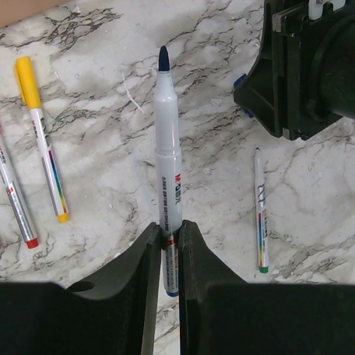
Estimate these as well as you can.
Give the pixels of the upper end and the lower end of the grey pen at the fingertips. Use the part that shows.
x=164, y=46 and x=172, y=297
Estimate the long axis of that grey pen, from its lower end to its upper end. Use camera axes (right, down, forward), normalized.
(-0.01, -0.86, -0.51)
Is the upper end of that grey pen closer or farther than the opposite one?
closer
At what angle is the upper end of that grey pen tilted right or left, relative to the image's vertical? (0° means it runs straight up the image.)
2° left
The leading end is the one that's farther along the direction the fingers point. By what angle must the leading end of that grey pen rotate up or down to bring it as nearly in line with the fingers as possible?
turn it 73° down
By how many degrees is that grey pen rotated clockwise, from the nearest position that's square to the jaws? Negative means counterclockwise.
0
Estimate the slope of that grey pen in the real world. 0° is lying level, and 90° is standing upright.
28°
